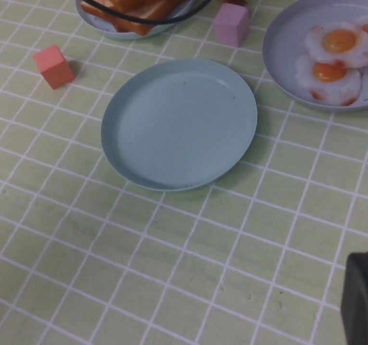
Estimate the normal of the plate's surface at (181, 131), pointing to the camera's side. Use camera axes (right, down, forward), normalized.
(-0.20, -0.48, -0.86)
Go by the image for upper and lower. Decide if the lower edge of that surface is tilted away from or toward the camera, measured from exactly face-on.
toward
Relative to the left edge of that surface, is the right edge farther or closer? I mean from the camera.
closer
